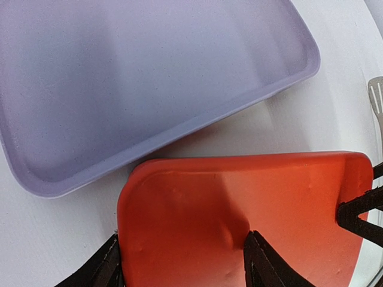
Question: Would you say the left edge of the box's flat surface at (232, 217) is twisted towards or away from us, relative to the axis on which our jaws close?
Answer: towards

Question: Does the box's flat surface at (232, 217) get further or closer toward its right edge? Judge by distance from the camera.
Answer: further

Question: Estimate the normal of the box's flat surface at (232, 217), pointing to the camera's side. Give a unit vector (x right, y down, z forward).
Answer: [0.24, -0.03, -0.97]

